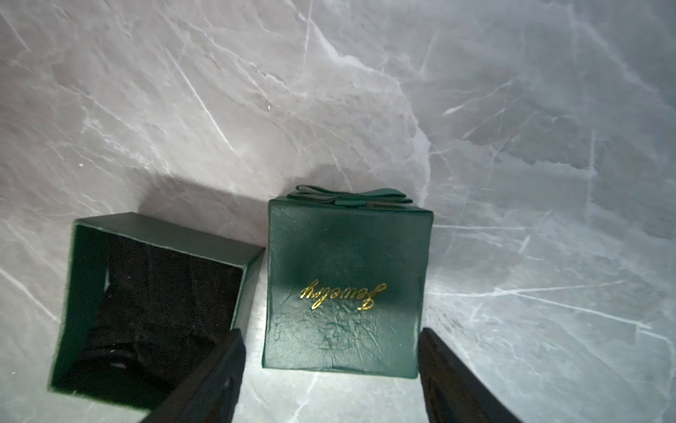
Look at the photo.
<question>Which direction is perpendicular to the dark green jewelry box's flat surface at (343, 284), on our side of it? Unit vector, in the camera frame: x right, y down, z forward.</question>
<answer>x=0.01, y=0.11, z=-0.99</answer>
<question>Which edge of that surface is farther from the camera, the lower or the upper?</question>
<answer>lower</answer>
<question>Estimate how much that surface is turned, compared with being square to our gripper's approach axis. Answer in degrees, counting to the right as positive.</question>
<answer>-1</answer>
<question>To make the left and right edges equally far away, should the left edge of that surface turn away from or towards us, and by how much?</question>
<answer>turn it away from us by 1 deg</answer>
